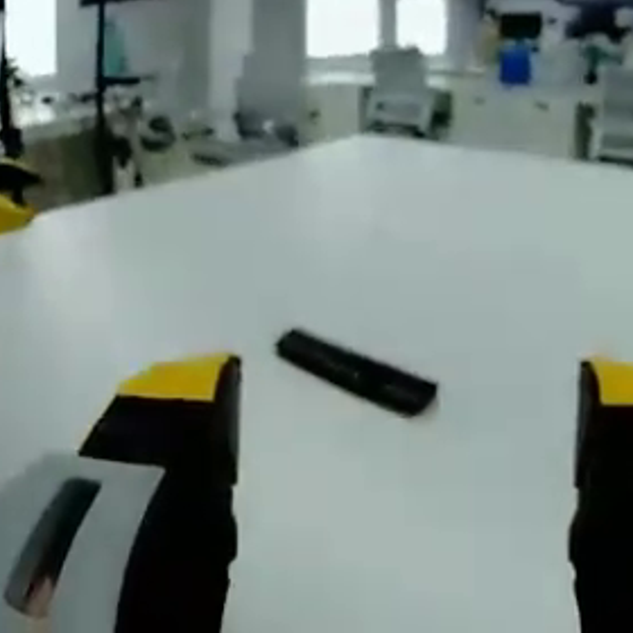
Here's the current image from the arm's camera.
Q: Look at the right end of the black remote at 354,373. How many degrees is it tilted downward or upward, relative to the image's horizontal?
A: downward by 23 deg
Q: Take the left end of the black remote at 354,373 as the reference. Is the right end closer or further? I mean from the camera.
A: closer
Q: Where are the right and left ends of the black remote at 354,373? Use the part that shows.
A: 431,403 and 279,339
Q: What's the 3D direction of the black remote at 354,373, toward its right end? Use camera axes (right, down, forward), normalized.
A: [0.76, 0.31, -0.57]
